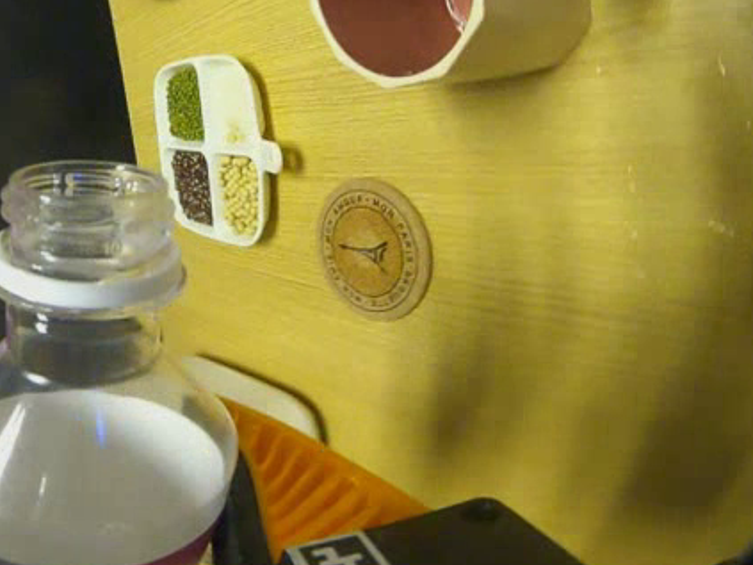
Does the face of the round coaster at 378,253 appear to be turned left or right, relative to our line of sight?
left
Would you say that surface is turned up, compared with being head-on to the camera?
no
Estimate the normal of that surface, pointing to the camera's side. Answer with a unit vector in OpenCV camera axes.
(-0.72, 0.24, -0.65)
